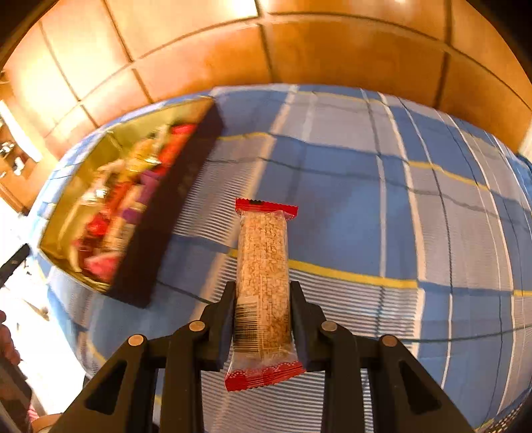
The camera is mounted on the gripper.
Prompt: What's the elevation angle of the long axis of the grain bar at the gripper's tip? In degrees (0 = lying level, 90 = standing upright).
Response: 5°

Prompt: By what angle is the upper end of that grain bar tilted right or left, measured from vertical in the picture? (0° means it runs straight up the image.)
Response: 0°

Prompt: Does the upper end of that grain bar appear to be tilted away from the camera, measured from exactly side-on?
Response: yes

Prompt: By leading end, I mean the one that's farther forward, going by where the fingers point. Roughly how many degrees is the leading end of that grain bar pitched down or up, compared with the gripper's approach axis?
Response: 42° up

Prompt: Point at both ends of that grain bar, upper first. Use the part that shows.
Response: (x=263, y=198) and (x=262, y=393)

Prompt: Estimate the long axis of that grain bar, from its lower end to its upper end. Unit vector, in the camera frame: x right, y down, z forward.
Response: [-0.01, -0.79, 0.62]

